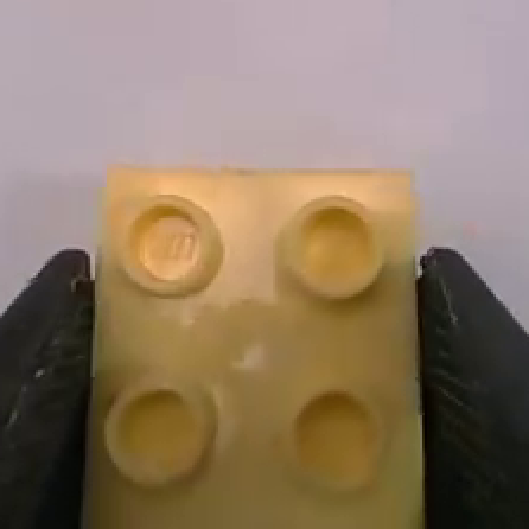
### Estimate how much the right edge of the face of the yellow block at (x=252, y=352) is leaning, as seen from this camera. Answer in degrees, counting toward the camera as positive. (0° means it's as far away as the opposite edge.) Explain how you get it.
Normal (right, down, forward): (-0.08, -0.12, -0.99)
Result: 5

